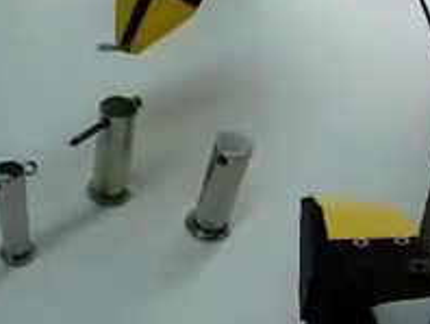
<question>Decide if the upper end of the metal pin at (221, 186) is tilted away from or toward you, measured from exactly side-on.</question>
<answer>Toward me</answer>
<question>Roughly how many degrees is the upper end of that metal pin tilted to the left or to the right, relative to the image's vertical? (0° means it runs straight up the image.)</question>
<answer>18 deg to the right</answer>
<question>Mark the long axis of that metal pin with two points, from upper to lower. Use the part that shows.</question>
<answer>(237, 133) and (202, 239)</answer>
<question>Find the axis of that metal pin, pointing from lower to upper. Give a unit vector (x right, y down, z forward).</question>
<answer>x=0.20, y=-0.73, z=-0.66</answer>
